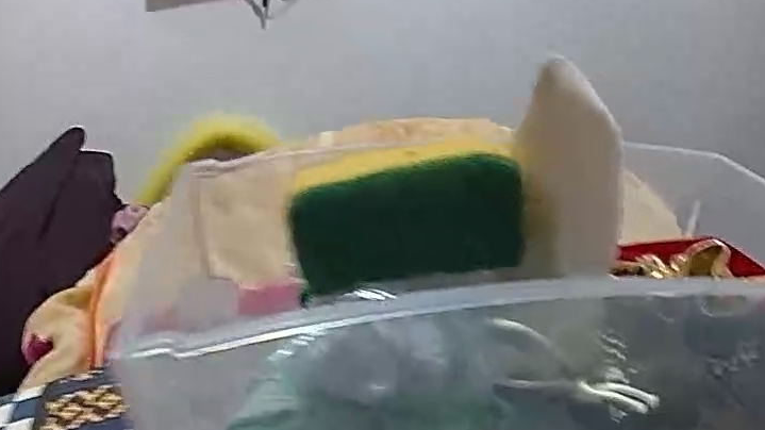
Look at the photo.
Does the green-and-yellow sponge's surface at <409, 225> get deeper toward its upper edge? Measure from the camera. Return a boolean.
False
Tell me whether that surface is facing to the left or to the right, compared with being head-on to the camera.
Right
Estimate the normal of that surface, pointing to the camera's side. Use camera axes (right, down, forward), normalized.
[0.11, 0.37, -0.92]
